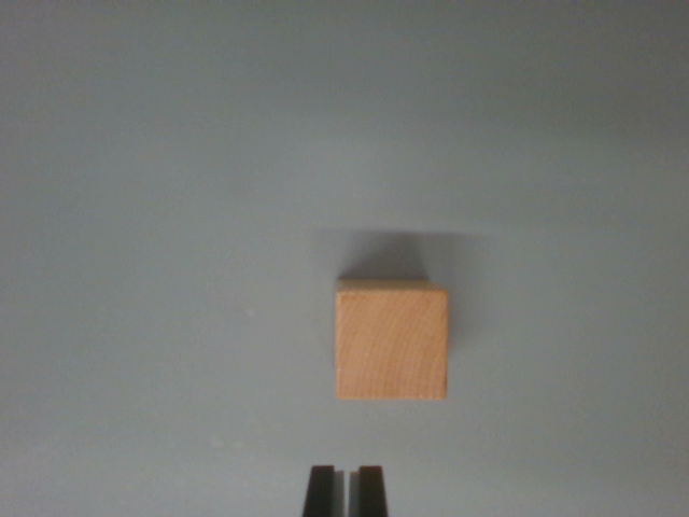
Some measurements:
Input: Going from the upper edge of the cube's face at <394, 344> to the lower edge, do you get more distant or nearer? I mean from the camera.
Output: more distant
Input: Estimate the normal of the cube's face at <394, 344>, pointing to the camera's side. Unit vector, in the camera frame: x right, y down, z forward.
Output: (0.02, 0.08, -1.00)
